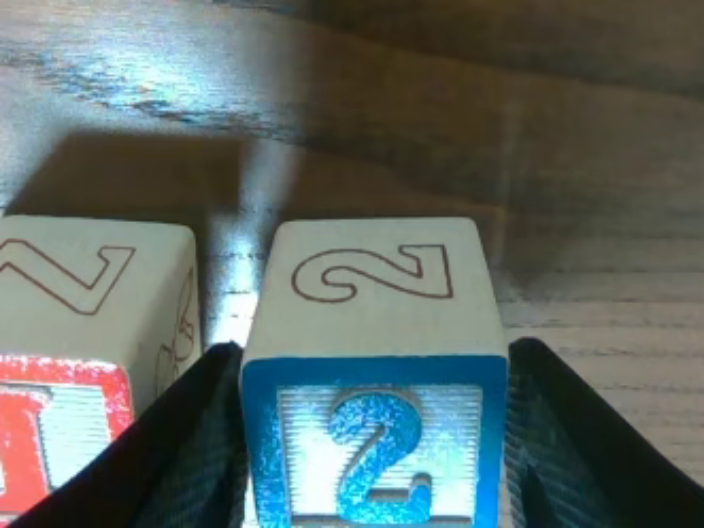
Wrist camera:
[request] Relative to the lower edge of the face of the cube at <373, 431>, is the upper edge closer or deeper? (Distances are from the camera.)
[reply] closer
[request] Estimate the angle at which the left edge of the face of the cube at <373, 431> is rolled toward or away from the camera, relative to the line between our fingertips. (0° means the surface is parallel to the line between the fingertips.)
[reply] 0 degrees
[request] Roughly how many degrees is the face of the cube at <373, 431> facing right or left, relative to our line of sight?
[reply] 0 degrees
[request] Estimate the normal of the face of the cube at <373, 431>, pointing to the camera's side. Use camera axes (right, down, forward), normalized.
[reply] x=-0.03, y=0.44, z=-0.89
